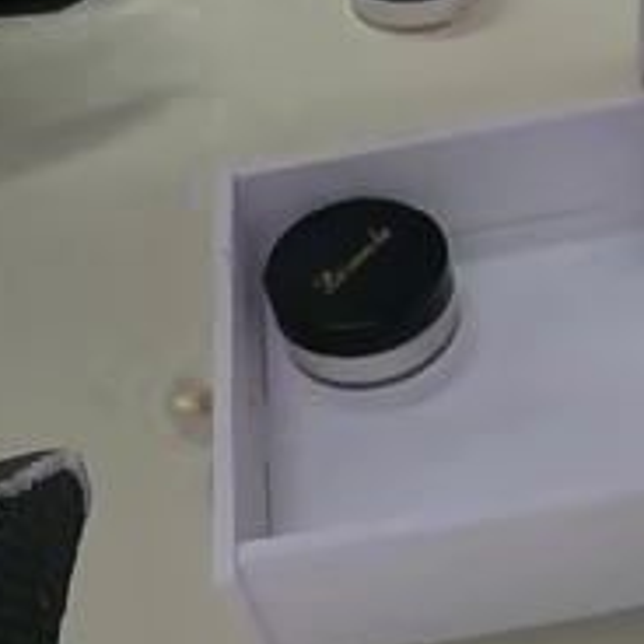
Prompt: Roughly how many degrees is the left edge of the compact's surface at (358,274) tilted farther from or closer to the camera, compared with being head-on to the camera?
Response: 10 degrees farther.

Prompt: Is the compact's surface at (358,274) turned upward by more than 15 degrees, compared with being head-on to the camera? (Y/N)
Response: Y

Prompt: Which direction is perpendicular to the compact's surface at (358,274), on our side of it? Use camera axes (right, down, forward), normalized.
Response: x=-0.15, y=-0.60, z=-0.79

